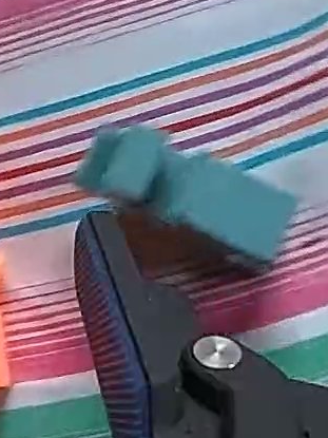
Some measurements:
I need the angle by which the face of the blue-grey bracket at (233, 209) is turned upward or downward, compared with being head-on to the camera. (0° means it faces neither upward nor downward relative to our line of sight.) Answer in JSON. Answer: {"direction": "up", "degrees": 5}
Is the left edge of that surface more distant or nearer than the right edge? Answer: nearer
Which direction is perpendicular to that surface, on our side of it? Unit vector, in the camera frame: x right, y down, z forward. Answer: x=0.18, y=-0.08, z=-0.98
